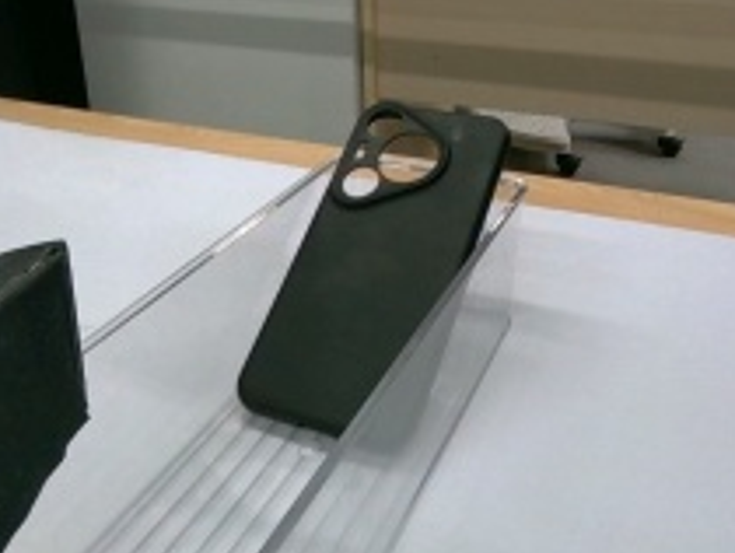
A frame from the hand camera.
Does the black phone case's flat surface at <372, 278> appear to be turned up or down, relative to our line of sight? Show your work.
Normal (right, down, forward): x=-0.23, y=-0.49, z=-0.84
Result: up
